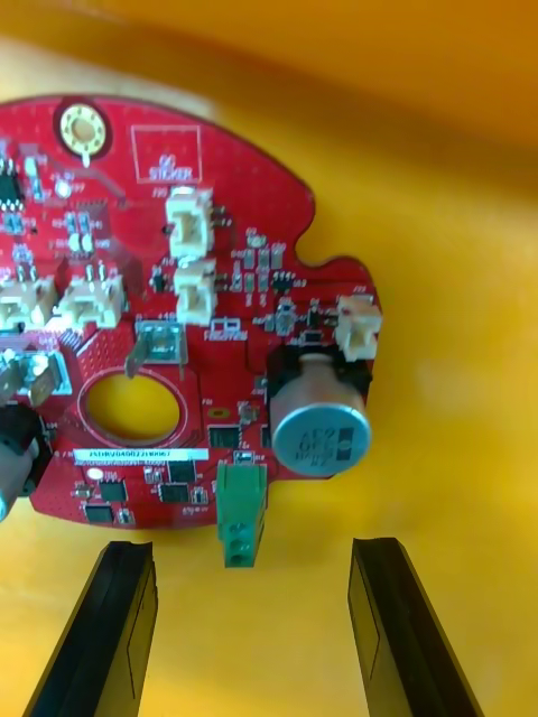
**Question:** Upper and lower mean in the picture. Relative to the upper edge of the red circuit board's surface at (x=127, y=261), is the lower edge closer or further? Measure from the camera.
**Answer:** Further

